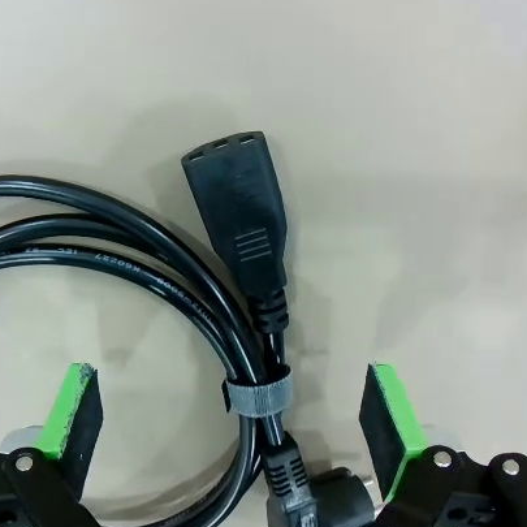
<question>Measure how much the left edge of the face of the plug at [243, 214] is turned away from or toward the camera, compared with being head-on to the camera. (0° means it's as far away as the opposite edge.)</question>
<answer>toward the camera by 4°</answer>
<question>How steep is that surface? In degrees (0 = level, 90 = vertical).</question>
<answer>2°</answer>
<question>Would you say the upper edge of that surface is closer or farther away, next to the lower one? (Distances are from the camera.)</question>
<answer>closer</answer>
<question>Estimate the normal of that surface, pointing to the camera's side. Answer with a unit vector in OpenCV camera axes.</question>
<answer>x=0.11, y=0.39, z=-0.92</answer>
